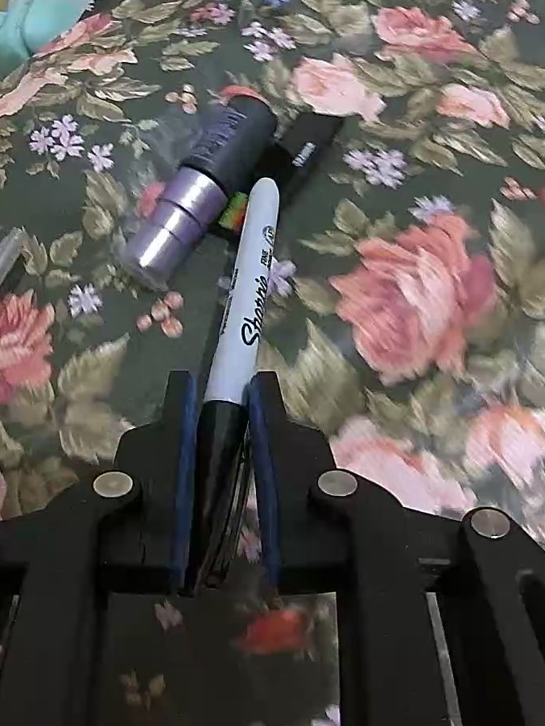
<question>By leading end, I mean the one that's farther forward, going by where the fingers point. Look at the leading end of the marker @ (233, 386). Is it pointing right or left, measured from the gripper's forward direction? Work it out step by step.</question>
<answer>Ends: upper (263, 177); lower (198, 592)
Axis, lower to upper (right, down, forward): x=0.09, y=-0.87, z=0.49
Fingers: x=-0.11, y=-0.44, z=0.89
Result: right</answer>
